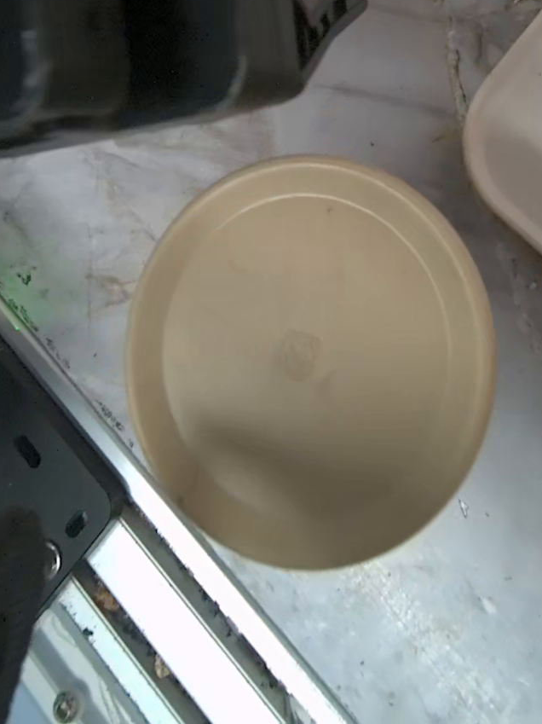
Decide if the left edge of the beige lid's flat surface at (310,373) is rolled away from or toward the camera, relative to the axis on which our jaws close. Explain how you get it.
Normal (right, down, forward): (-0.27, 0.09, -0.96)
Line between the fingertips: (1.00, 0.02, -0.09)
Result: Away

